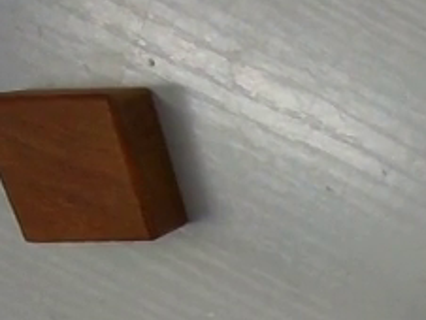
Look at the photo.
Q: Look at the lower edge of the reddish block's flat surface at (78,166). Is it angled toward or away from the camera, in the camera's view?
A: away
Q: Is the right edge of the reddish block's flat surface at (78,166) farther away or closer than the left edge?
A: closer
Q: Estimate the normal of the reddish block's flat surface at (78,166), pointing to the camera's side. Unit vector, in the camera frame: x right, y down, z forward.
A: [-0.45, 0.19, -0.87]
